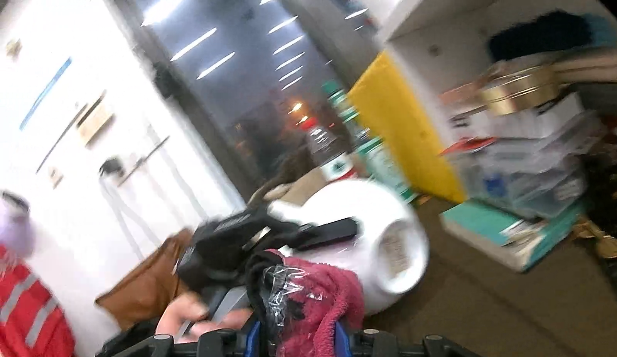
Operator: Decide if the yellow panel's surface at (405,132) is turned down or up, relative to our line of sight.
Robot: Down.
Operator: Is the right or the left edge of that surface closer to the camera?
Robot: Right.
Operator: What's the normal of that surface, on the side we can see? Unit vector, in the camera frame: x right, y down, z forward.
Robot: (-0.85, 0.52, -0.10)
